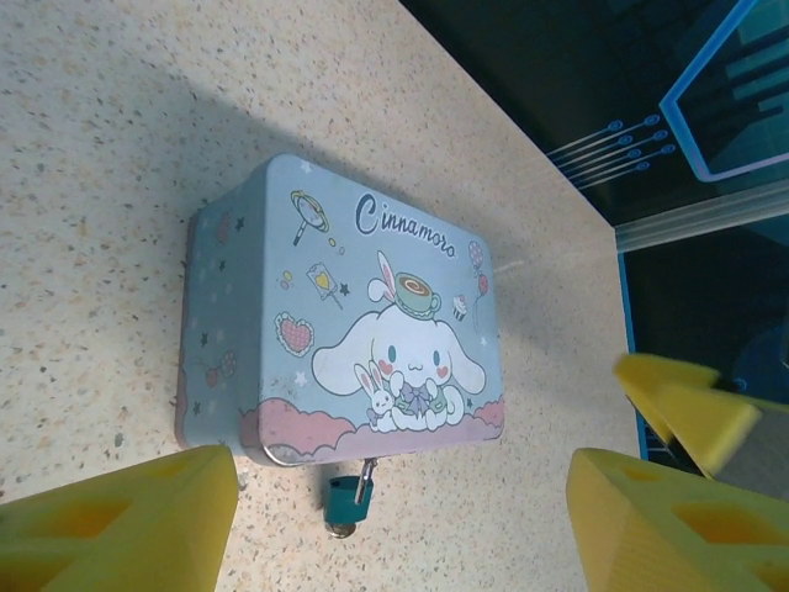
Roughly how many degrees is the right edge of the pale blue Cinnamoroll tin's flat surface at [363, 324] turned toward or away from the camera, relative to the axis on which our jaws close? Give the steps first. Normal (right, down, forward): [0.74, -0.19, -0.65]
Line between the fingertips: [1.00, 0.00, -0.02]
Result: Away by 49°.
